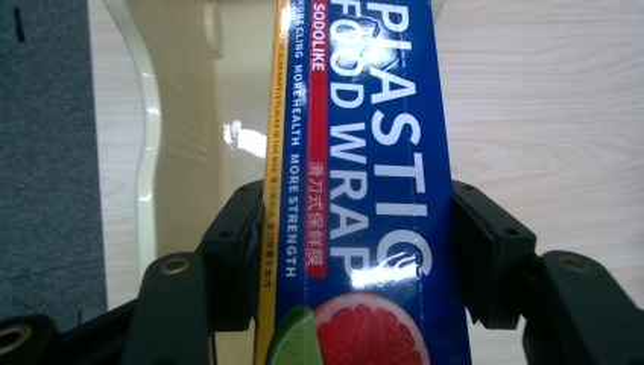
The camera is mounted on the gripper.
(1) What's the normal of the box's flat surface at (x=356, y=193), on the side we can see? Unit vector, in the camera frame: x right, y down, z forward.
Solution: (0.08, -0.32, -0.94)
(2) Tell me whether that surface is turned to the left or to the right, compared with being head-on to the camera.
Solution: To the right.
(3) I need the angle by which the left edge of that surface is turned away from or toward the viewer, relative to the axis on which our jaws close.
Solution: 5 deg toward the viewer.
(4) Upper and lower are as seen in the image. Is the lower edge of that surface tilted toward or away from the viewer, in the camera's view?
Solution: Toward the viewer.
